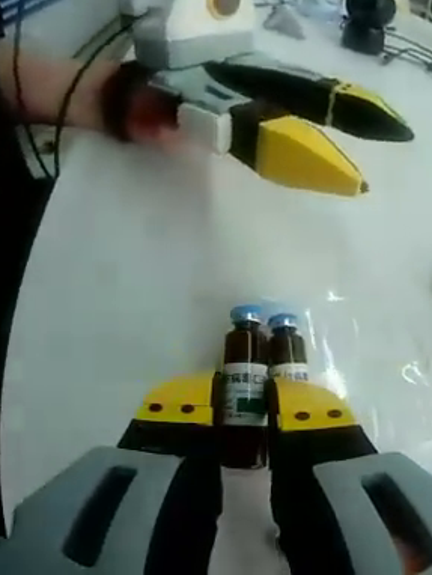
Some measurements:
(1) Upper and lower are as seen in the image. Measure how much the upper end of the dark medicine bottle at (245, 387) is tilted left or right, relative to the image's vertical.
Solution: 0°
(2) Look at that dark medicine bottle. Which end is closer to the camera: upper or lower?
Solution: Lower
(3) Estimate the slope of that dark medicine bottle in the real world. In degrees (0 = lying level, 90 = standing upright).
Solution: 9°
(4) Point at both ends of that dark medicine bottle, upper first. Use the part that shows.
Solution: (245, 306) and (245, 467)
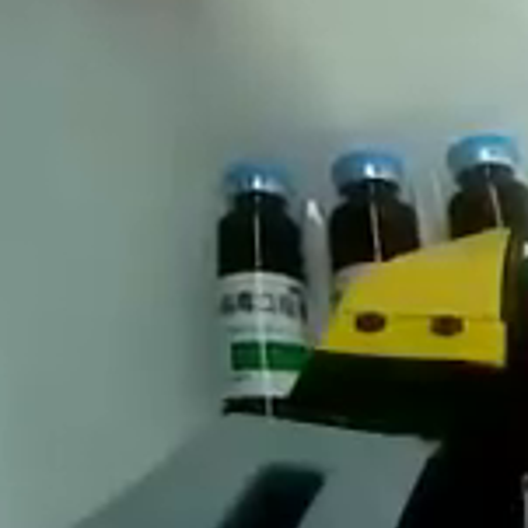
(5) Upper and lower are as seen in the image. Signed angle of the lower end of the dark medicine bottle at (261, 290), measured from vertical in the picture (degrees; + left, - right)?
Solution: -1
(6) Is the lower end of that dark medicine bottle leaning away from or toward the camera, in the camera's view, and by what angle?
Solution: Toward by 24°
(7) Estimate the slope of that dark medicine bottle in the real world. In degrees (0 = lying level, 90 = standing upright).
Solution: 6°
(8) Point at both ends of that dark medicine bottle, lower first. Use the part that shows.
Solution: (268, 414) and (261, 165)
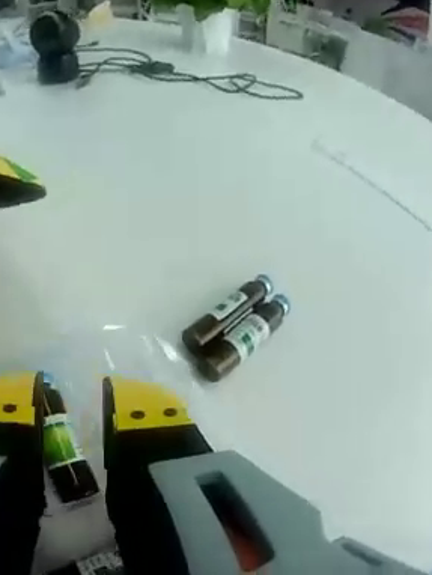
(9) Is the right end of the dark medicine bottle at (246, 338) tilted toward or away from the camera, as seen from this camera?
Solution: Away
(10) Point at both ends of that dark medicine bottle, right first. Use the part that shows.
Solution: (286, 298) and (202, 374)
